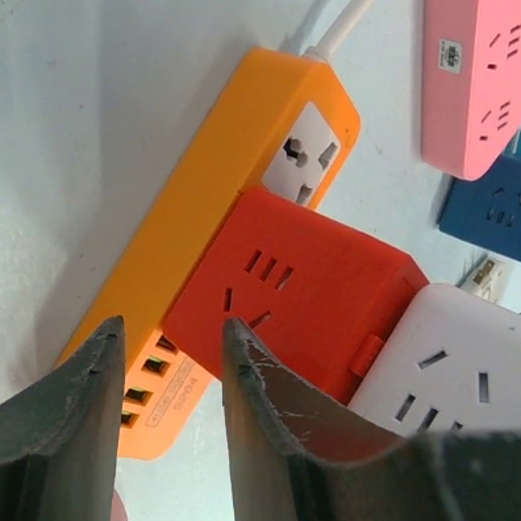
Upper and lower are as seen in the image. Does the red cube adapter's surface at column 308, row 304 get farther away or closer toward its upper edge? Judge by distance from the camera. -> farther away
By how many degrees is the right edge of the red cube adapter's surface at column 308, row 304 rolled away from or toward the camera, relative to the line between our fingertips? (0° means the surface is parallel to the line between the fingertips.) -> toward by 34 deg
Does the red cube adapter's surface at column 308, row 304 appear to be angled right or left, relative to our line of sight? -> left
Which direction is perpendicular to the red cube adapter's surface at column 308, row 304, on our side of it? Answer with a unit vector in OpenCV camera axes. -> (-0.44, -0.35, -0.83)
